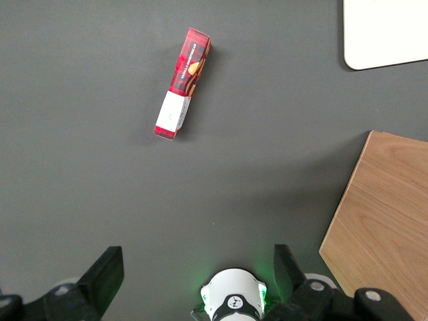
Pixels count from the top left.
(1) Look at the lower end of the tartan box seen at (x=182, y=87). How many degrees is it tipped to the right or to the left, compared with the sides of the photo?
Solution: 20 deg to the left
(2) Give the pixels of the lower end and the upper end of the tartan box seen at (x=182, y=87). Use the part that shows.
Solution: (x=164, y=137) and (x=201, y=32)
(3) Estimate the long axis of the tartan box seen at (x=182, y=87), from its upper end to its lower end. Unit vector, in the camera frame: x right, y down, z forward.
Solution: x=-0.37, y=0.91, z=0.20
